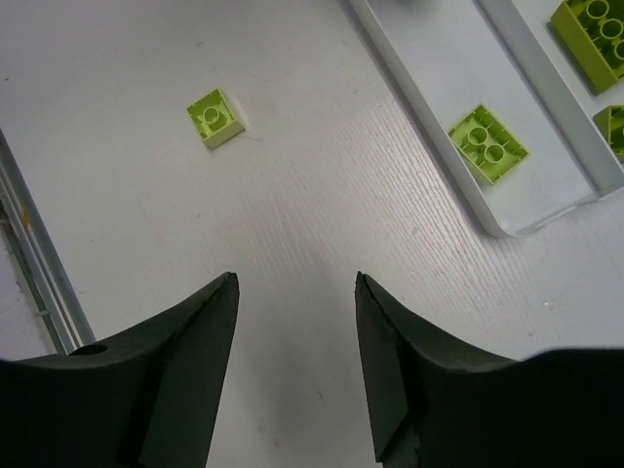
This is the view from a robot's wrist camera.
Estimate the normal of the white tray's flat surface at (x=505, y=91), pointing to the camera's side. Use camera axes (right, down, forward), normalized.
[-0.18, -0.05, -0.98]
